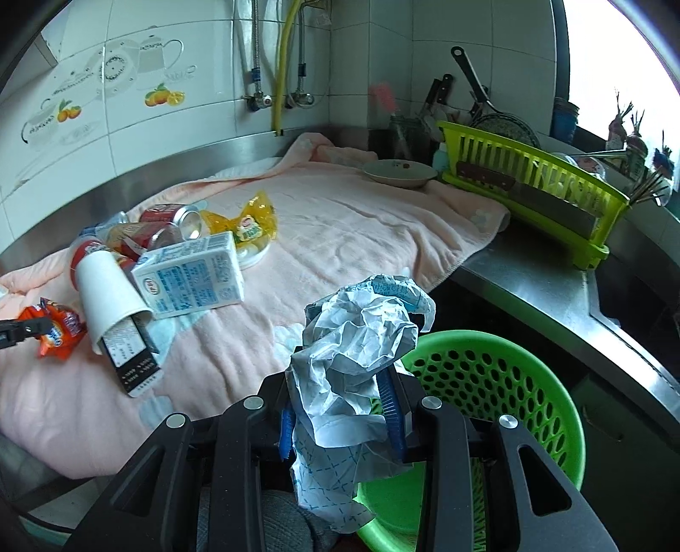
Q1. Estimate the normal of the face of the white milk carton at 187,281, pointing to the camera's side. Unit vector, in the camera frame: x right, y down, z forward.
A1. x=0.29, y=0.55, z=-0.78

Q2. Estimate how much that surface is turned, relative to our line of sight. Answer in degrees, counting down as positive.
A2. 35

